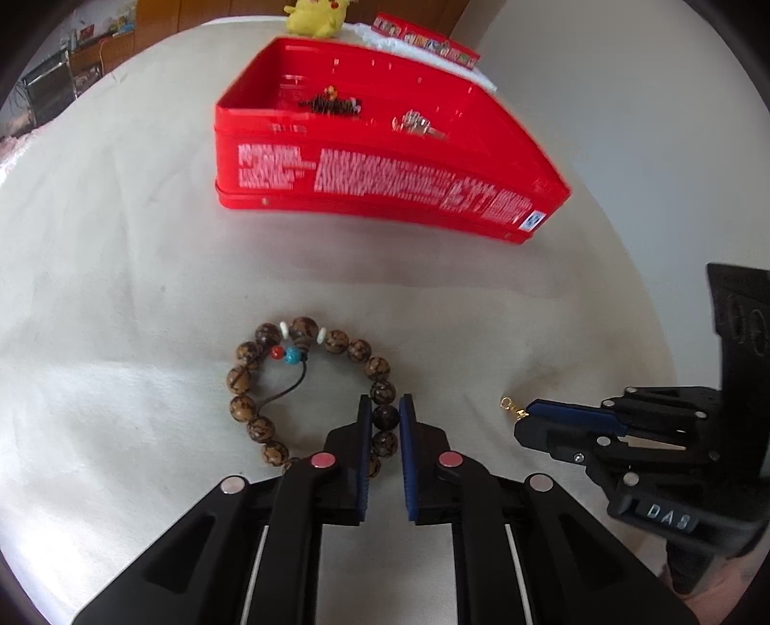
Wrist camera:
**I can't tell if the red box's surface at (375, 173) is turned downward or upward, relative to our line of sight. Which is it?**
Downward.

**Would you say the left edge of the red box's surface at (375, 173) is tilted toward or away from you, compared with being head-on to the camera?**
Toward me.

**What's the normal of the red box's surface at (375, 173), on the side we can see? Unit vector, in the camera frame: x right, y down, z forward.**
[0.15, 0.88, -0.45]

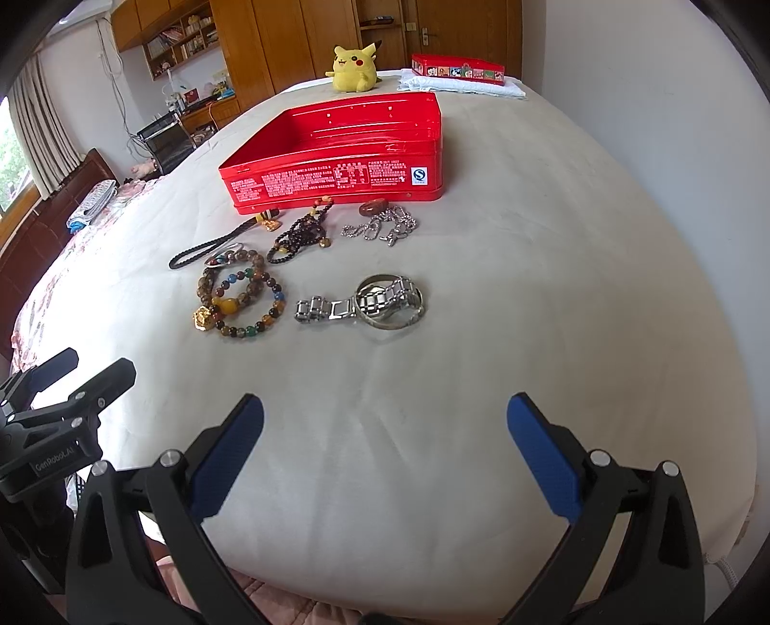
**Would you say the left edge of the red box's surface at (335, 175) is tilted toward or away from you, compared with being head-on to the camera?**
Away from me.

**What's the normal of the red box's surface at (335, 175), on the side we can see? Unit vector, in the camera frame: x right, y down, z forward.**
[-0.11, 0.80, -0.59]

